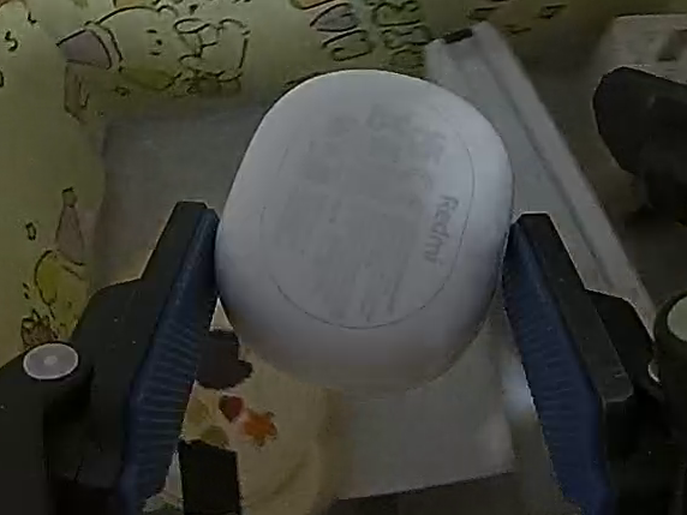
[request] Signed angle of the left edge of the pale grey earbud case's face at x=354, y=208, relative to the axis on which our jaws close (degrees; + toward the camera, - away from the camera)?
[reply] 0
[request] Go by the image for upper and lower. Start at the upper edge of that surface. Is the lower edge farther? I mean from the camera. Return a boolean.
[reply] false
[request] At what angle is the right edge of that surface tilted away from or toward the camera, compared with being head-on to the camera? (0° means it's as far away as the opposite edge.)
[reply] 0°
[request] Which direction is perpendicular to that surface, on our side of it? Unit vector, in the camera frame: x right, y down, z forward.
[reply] (-0.01, -0.23, -0.97)
